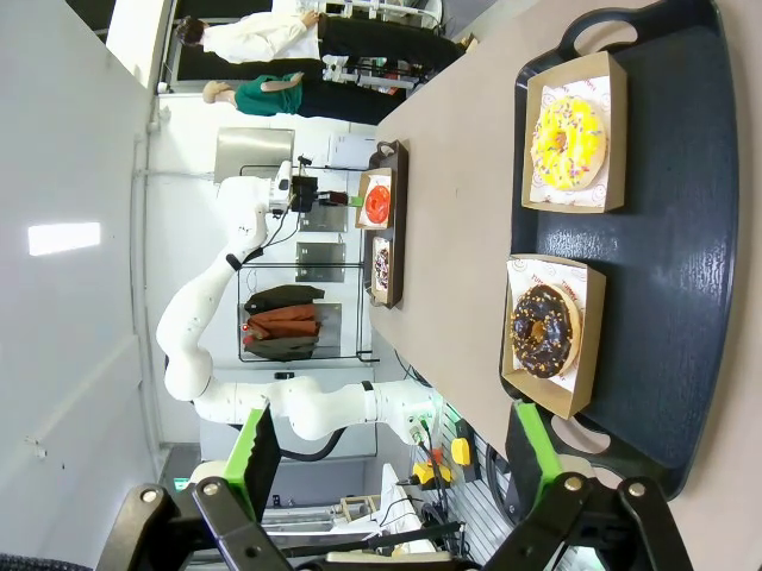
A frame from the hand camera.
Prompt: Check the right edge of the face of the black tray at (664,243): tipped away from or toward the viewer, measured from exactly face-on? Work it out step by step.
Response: Normal (right, down, forward): [-0.96, 0.00, -0.27]
Result: Toward.

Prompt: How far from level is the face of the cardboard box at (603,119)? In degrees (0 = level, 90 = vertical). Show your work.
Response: Normal (right, down, forward): [-0.95, -0.01, -0.31]
Up: [-0.97, 0.00, -0.26]
Result: 3 degrees.

